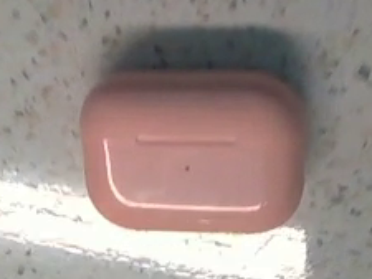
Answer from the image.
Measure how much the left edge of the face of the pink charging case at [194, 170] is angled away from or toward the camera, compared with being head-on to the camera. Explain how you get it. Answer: Normal (right, down, forward): (-0.14, 0.43, -0.89)
Result: Away by 8 deg
